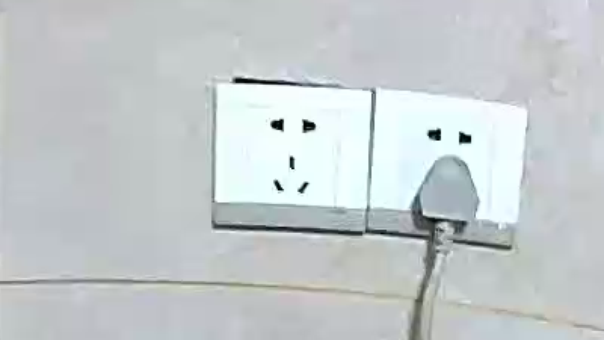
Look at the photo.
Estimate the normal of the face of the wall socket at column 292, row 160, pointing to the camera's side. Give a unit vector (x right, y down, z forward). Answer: [-0.01, 0.02, -1.00]
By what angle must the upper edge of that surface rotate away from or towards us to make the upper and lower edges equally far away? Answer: Turn it 1° away from us.
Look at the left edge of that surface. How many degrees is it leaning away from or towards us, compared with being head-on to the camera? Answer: 1° away from us.
